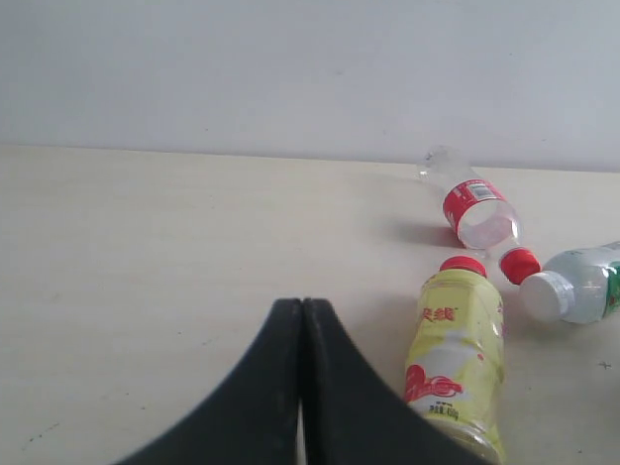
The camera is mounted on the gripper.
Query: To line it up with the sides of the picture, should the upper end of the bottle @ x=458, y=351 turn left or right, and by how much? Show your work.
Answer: Ends: upper x=462, y=256; lower x=453, y=456
Result: Turn it left by 3 degrees.
